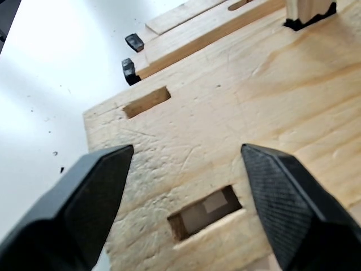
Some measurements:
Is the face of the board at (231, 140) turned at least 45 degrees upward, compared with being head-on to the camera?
Nope.
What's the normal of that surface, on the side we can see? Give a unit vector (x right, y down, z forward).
x=-0.18, y=-0.42, z=-0.89
